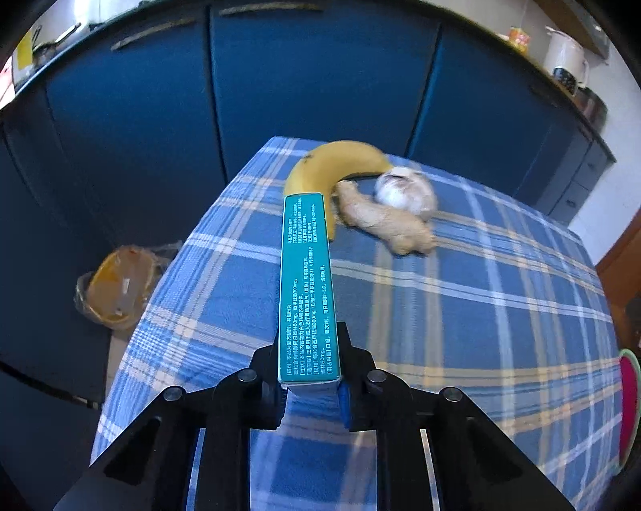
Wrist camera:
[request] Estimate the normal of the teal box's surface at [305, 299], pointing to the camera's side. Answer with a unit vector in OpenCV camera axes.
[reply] x=-0.04, y=-0.61, z=-0.79
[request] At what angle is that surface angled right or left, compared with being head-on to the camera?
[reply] 6 degrees left
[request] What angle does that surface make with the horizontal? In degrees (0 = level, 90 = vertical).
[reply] 7 degrees
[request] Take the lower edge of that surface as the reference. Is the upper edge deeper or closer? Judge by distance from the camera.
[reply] deeper
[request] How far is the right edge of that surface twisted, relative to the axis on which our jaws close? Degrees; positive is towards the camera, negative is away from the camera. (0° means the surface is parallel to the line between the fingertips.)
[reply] 4
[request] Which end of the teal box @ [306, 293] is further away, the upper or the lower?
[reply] the upper end
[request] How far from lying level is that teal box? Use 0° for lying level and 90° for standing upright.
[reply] 0 degrees
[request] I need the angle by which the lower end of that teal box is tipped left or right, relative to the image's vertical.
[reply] 3 degrees right
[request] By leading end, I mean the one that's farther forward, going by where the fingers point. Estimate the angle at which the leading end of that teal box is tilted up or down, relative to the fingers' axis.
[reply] 39 degrees up
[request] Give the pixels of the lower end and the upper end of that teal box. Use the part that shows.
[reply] [312, 393] and [301, 193]
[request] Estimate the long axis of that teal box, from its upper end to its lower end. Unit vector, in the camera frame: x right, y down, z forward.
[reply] x=0.08, y=0.79, z=-0.61
